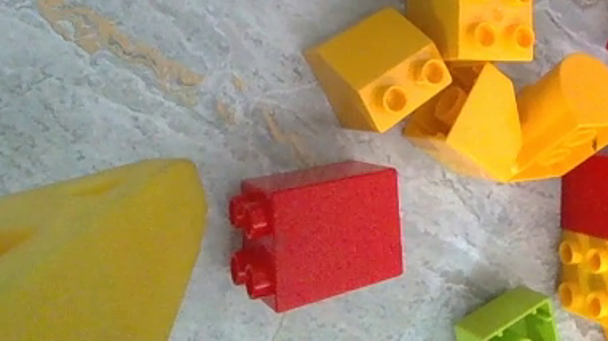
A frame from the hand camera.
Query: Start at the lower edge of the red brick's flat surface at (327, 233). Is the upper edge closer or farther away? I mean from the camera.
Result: Closer
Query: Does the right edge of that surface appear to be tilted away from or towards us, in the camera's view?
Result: Away
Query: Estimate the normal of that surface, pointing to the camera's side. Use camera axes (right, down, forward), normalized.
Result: [0.34, 0.10, -0.94]
